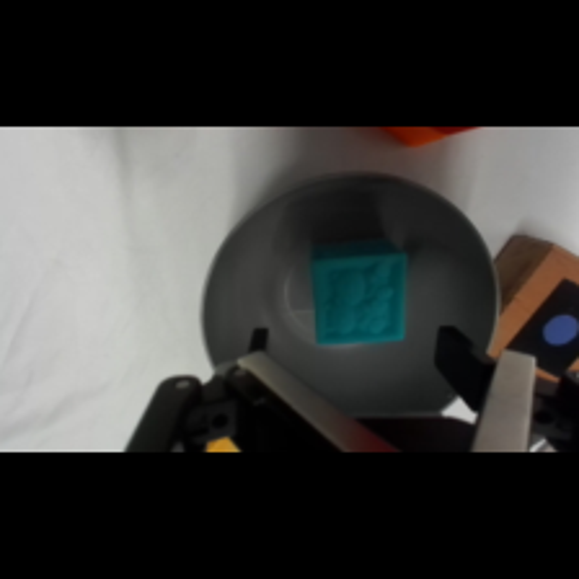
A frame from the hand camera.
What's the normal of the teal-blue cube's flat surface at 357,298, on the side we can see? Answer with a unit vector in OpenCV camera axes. (-0.05, 0.25, -0.97)
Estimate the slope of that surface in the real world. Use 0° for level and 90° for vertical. 4°.
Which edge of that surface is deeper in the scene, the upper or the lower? Lower.
